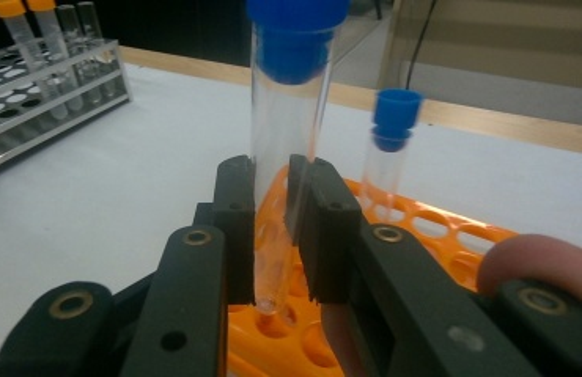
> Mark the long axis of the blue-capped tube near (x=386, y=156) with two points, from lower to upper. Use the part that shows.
(x=372, y=219) and (x=401, y=89)
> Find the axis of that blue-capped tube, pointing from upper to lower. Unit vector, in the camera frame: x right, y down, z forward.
[-0.02, 0.79, 0.61]
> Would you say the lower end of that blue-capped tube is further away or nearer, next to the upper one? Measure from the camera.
Further away
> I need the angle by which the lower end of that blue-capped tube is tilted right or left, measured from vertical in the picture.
Left by 12°
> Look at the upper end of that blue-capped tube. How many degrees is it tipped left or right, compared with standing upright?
Left by 2°
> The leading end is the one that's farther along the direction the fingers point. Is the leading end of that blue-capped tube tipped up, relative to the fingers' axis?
No
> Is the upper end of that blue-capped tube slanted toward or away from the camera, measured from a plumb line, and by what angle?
Away by 3°
